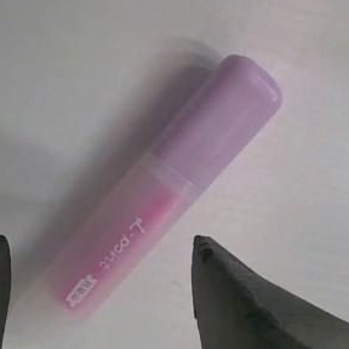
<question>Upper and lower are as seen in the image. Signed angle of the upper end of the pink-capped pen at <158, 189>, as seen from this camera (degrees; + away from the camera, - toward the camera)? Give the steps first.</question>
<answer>Ends: upper <262, 69>; lower <56, 306>
Axis, lower to upper (right, down, forward): (0.65, -0.75, -0.14)
Result: -11</answer>
